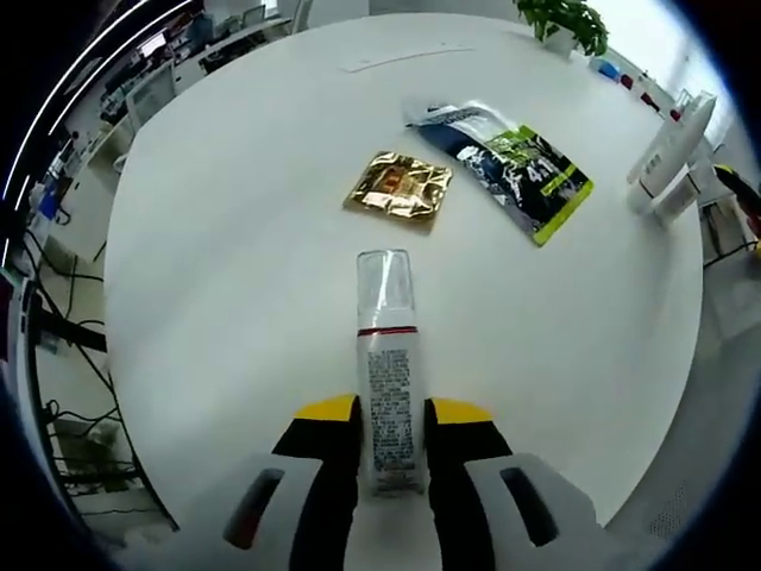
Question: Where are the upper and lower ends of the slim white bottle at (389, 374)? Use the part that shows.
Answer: (381, 250) and (397, 495)

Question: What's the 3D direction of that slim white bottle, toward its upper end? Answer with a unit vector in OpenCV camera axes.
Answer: [-0.05, -0.91, 0.42]

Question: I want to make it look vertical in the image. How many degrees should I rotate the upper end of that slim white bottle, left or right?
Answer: Turn it right by 4°.

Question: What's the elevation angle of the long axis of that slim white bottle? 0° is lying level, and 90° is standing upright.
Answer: 4°.

